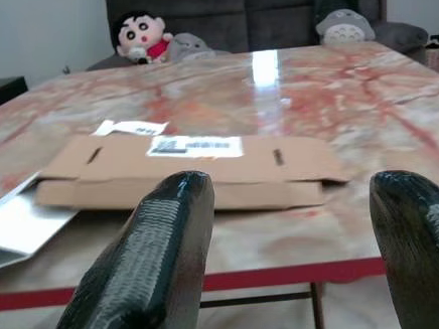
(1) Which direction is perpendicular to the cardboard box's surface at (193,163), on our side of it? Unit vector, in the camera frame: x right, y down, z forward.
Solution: [0.03, -0.90, -0.43]
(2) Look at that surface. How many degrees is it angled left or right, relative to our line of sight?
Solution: 0°.
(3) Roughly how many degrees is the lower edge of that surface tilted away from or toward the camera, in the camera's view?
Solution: Toward by 65°.
